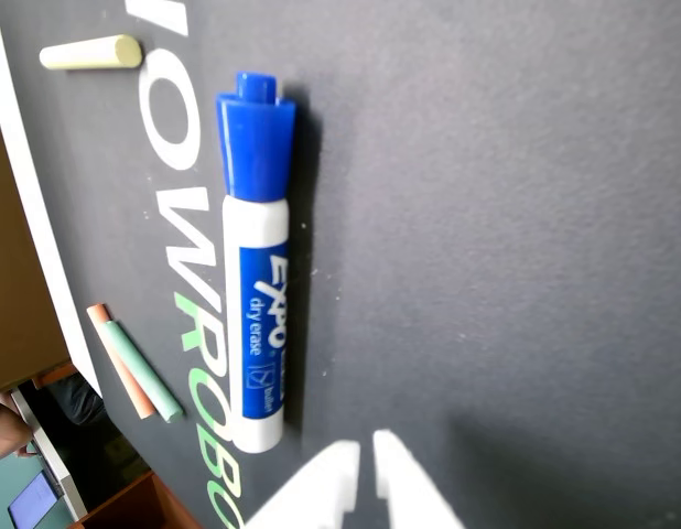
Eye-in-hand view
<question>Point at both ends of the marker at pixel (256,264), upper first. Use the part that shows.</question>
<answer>(252,72) and (259,452)</answer>
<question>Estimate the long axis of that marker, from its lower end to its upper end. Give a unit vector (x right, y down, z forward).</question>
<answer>x=0.09, y=-0.88, z=-0.46</answer>
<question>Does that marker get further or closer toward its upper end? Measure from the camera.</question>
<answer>closer</answer>
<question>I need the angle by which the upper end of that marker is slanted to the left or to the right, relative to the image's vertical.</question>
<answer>1° left</answer>
